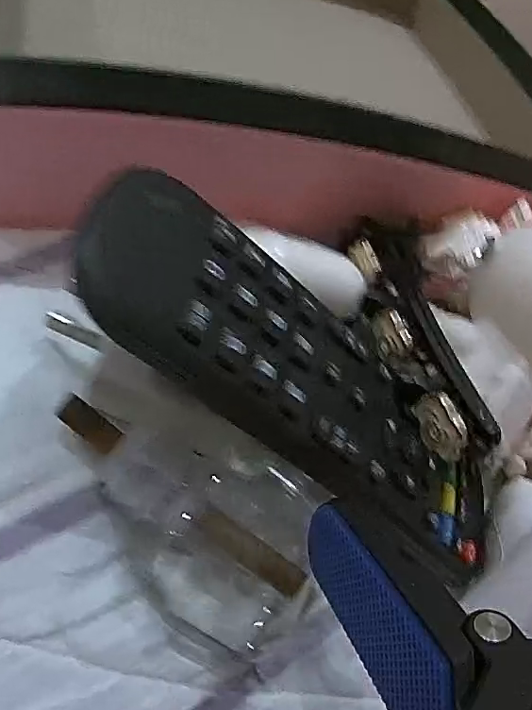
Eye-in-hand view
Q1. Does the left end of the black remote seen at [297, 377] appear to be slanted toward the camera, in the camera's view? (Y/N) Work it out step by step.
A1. Ends: left [83, 216]; right [496, 549]
Axis, right to left (right, down, forward): [-0.70, -0.54, -0.46]
Result: Y

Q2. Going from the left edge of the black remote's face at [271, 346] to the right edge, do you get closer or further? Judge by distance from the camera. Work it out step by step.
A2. Normal (right, down, forward): [0.69, -0.36, -0.63]
Result: Further

